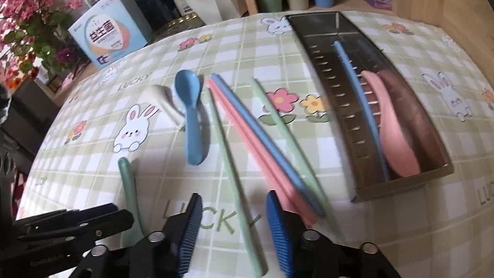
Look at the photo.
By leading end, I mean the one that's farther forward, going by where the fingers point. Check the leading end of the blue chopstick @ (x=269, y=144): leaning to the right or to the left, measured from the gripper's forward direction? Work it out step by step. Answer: Ends: upper (x=211, y=73); lower (x=323, y=217)
Axis, lower to upper (right, down, forward): x=-0.47, y=-0.66, z=0.58
Fingers: x=-0.07, y=-0.20, z=0.98
Result: left
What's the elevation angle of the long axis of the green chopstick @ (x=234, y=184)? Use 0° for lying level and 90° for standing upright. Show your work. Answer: Ends: lower (x=260, y=277); upper (x=209, y=89)
Axis, upper to lower (right, down, forward): x=0.28, y=0.76, z=-0.59
Up: x=-0.22, y=-0.56, z=-0.79
Result: 1°
